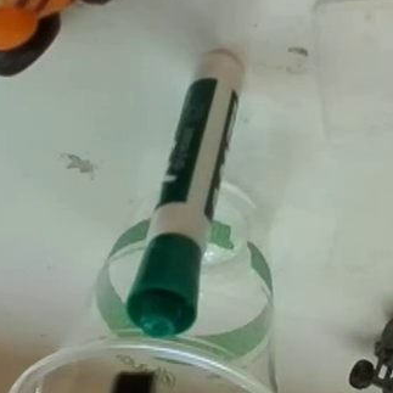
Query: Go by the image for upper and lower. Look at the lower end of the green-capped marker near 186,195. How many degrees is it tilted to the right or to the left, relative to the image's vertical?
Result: 13° left.
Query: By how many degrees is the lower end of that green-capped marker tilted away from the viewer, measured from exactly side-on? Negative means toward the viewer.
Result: -51
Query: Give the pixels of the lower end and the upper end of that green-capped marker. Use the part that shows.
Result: 153,337 and 220,50
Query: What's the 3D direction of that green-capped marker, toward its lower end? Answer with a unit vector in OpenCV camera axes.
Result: (-0.14, 0.63, -0.76)
